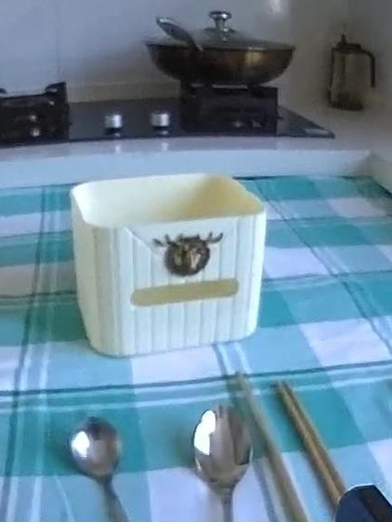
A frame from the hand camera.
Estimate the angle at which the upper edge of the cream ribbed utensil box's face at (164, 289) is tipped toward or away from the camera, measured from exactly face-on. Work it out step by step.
Normal (right, down, forward): (0.31, 0.42, -0.85)
Result: 29 degrees toward
